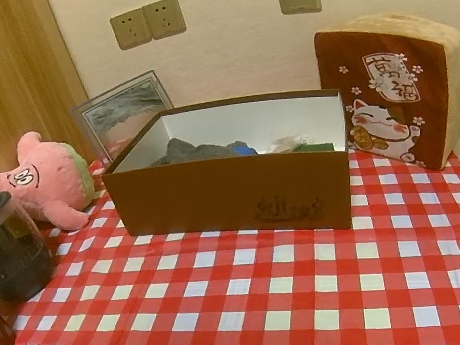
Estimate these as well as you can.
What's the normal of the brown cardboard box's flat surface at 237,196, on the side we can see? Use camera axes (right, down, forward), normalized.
[-0.21, 0.52, -0.83]

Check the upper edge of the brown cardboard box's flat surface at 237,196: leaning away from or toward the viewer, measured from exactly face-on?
Toward.

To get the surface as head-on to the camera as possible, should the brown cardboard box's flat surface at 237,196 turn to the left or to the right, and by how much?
Turn it right by 14°.

